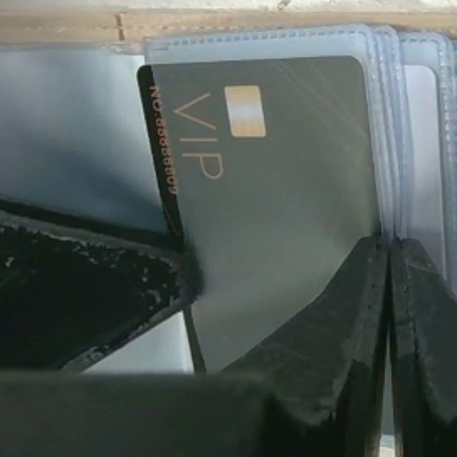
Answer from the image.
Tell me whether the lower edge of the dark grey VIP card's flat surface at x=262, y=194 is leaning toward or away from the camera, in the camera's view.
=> away from the camera
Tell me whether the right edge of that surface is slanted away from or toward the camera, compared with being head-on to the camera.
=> toward the camera
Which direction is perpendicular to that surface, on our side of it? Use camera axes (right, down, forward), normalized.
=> [-0.47, 0.36, -0.80]
